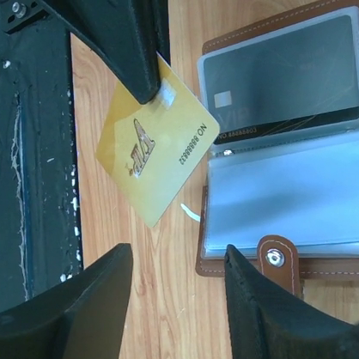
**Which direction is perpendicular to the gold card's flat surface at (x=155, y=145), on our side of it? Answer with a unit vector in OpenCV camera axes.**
[-0.70, 0.34, -0.63]

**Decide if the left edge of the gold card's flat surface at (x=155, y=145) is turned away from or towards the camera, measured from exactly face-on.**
Away from the camera

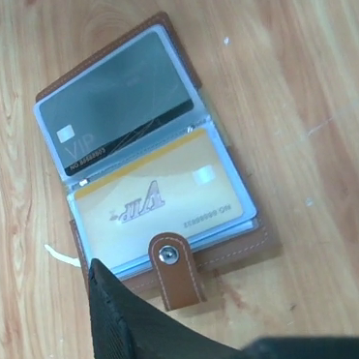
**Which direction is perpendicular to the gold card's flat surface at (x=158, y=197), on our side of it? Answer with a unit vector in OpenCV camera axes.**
[-0.25, -0.25, -0.93]

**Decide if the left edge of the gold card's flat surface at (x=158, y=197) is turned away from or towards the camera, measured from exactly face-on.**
Away from the camera

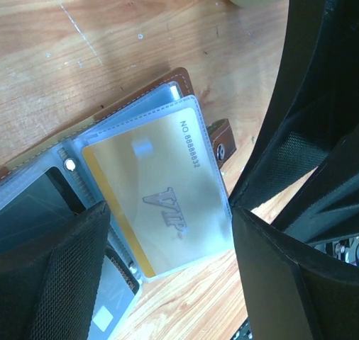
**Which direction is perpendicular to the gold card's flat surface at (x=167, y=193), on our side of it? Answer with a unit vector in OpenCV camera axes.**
[0.15, 0.33, -0.93]

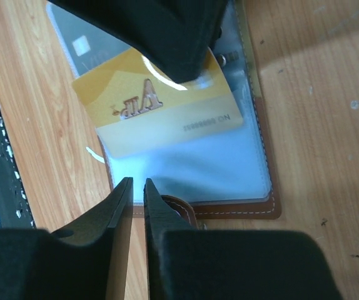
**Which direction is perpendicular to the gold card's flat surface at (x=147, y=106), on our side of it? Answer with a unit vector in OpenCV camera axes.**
[-0.31, 0.48, -0.82]

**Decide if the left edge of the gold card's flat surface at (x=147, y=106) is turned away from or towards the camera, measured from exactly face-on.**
Away from the camera

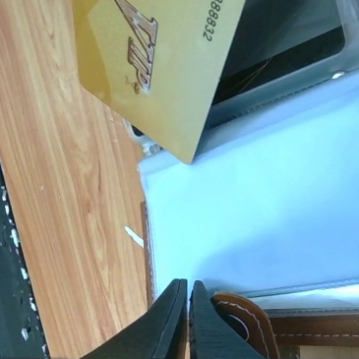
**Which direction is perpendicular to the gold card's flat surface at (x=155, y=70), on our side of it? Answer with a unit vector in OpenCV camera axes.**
[-0.58, 0.61, -0.54]

